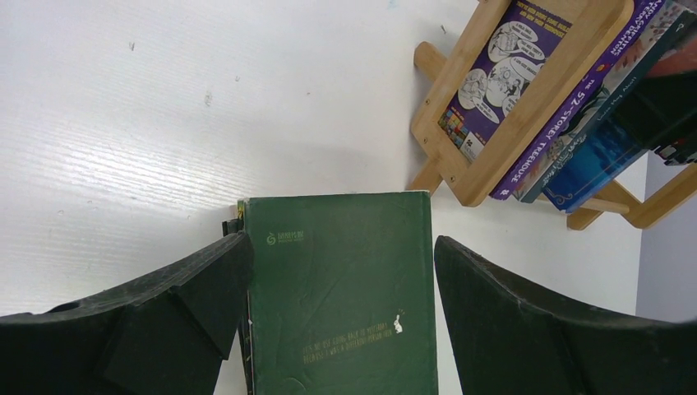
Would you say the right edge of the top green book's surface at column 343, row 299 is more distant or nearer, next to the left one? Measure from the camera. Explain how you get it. Normal (right, down, forward): (0.54, -0.02, -0.84)
Result: More distant
